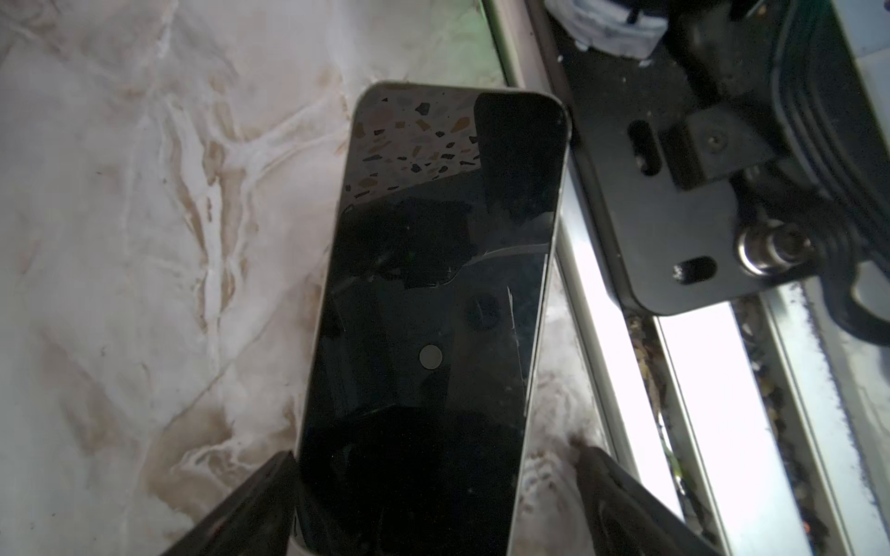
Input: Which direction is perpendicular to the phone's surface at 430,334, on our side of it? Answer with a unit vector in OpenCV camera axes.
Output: (-0.11, -0.10, -0.99)
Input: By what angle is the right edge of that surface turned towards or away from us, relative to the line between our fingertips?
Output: towards us by 8 deg
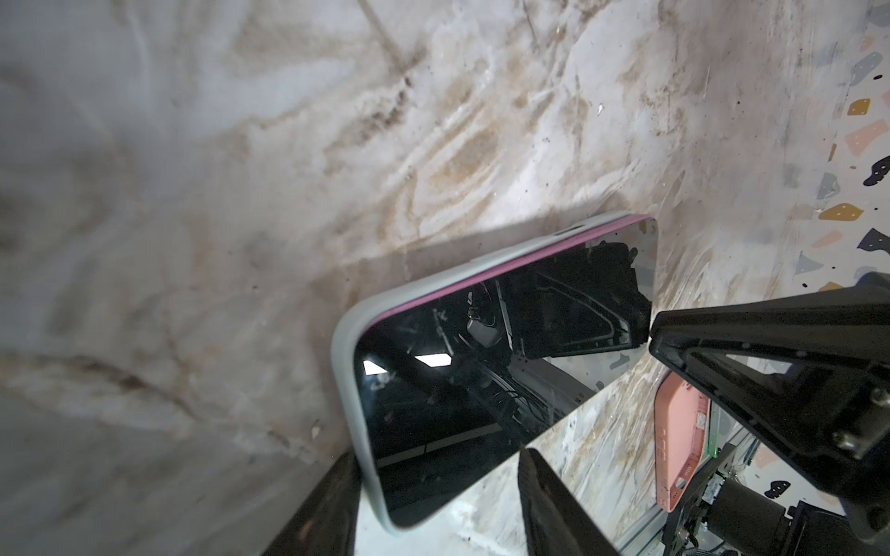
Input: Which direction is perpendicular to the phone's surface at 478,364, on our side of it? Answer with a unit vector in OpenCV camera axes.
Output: (0.55, 0.17, -0.82)
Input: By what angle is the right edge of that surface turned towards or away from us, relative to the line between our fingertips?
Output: away from us by 31 deg
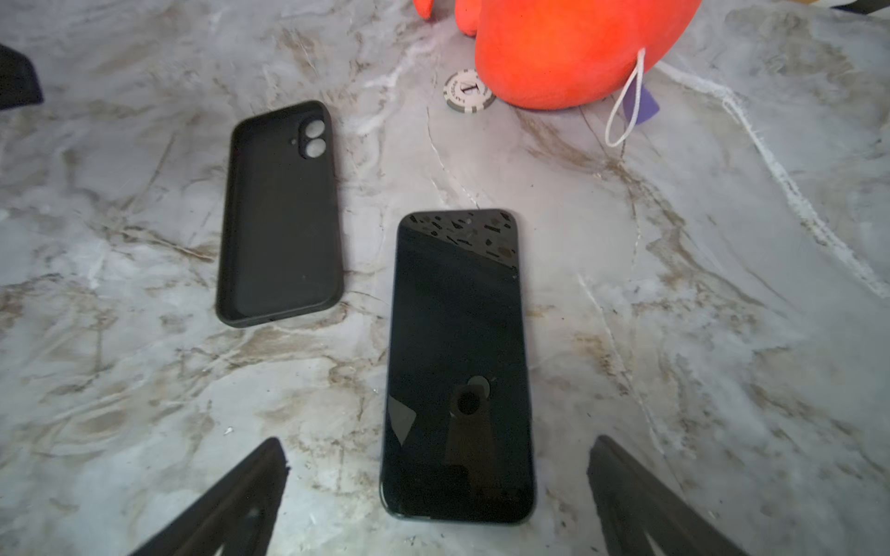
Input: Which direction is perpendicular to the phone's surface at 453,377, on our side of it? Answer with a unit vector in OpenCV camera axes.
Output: (-0.07, -0.35, -0.93)
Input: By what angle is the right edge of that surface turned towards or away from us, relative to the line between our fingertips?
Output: towards us by 5 deg
